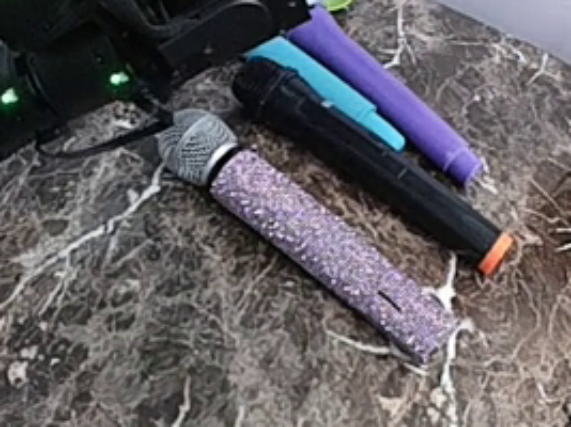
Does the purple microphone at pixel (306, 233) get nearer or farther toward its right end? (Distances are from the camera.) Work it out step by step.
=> Ends: right (443, 344); left (166, 126)
Axis, left to right (right, down, forward): (0.77, 0.60, -0.23)
Result: nearer
